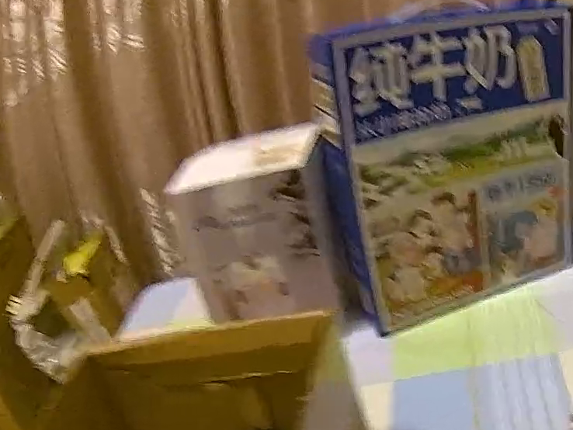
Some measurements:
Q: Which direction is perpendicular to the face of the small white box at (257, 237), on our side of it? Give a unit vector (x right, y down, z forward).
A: [-0.22, 0.39, -0.89]
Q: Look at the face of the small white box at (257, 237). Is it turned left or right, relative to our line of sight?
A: left
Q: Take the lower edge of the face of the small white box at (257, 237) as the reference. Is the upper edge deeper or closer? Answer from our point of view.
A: closer
